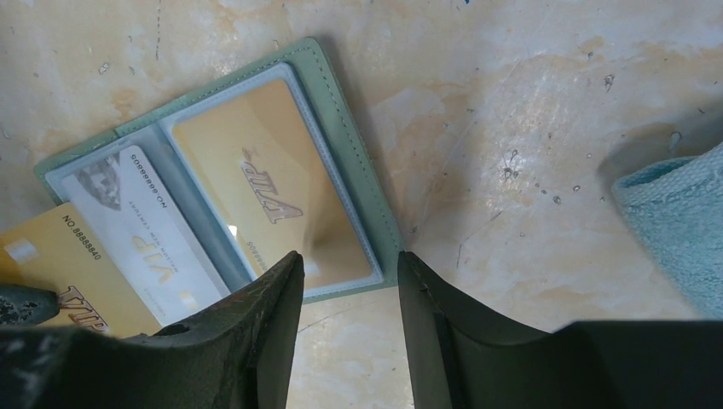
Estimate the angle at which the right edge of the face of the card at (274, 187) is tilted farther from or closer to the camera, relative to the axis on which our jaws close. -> 8 deg closer
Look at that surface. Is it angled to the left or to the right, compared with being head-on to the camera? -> left
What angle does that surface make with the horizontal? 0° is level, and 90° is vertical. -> 4 deg
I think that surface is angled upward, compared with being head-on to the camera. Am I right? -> no
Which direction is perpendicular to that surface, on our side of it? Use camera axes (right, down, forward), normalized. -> [-0.13, 0.42, -0.90]
